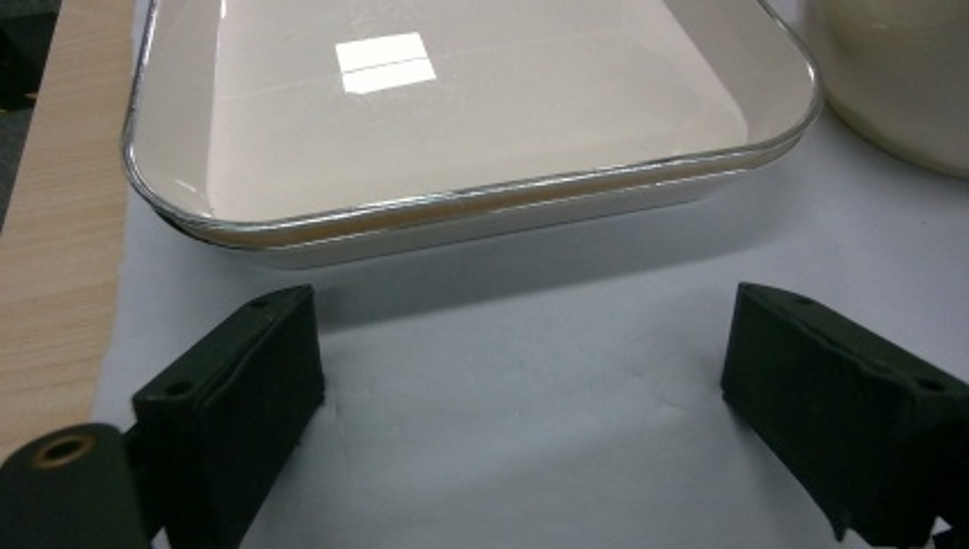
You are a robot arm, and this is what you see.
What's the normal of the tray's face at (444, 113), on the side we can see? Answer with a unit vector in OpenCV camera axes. x=0.03, y=-0.50, z=-0.86
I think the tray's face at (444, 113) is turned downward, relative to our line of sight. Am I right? no
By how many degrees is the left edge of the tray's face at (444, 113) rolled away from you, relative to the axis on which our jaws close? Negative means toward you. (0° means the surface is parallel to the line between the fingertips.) -2
